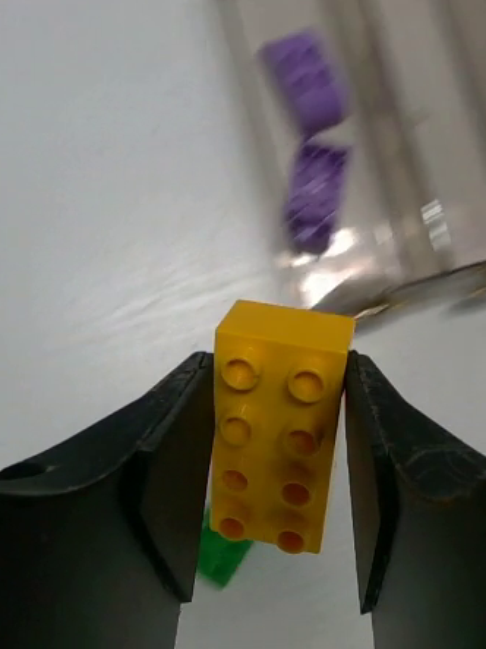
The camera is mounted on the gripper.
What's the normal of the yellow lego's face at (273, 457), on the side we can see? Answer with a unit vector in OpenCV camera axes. [-0.23, 0.39, -0.89]
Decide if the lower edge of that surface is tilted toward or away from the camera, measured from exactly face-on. Away
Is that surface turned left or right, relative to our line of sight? Left
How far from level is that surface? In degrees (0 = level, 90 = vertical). 33 deg
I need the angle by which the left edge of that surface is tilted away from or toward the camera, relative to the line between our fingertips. 7 deg away
